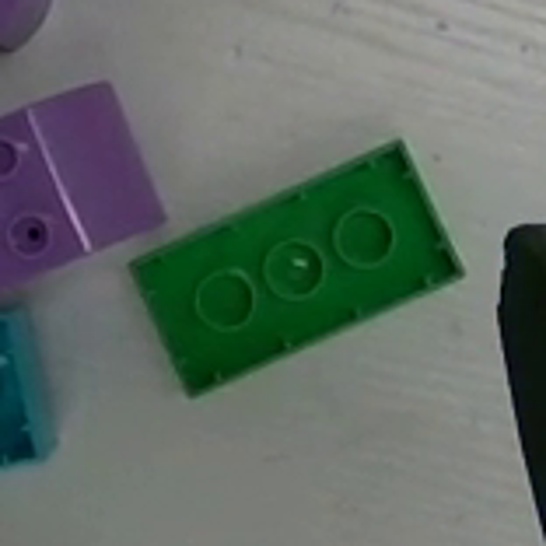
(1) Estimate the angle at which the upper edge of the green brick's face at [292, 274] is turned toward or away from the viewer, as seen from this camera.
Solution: Toward by 3°
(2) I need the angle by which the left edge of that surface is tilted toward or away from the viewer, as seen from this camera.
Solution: Away by 1°
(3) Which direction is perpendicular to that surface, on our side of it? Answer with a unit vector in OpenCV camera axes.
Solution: x=-0.04, y=0.05, z=-1.00
